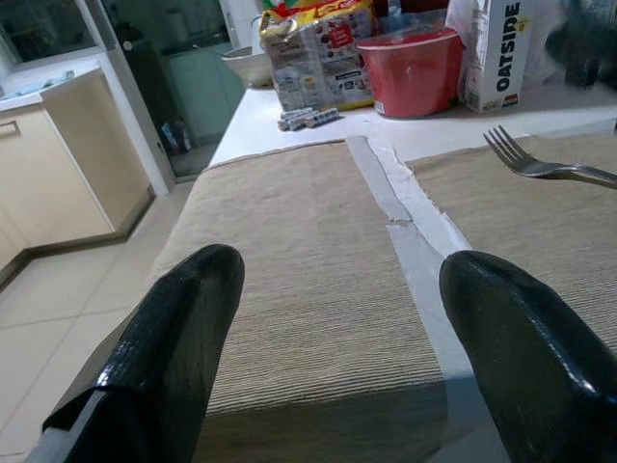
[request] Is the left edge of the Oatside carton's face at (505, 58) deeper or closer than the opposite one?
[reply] closer
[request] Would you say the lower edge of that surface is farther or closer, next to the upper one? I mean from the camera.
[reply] farther
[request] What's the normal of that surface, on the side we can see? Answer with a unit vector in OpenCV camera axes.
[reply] (0.15, 0.58, -0.80)
